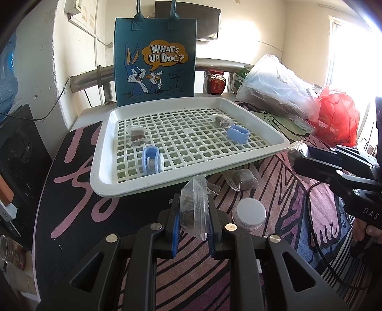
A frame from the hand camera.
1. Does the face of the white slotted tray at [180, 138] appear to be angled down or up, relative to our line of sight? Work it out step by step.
Normal (right, down, forward): (0.05, -0.78, -0.63)
Result: Up.
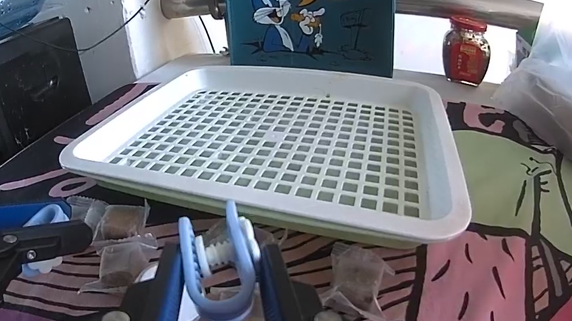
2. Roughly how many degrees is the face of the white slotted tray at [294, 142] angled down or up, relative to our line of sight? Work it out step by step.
Normal (right, down, forward): (-0.01, -0.85, -0.53)
Result: 61° up.
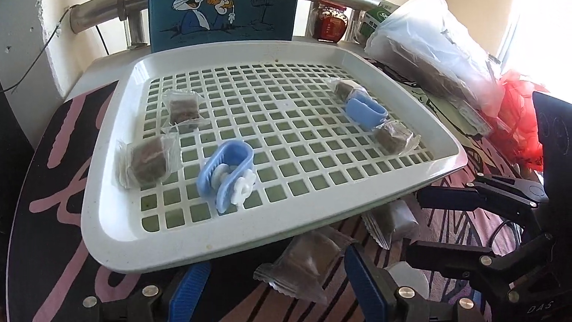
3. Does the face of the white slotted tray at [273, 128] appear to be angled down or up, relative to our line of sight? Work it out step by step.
Normal (right, down, forward): (0.16, -0.69, -0.71)
Result: Up.
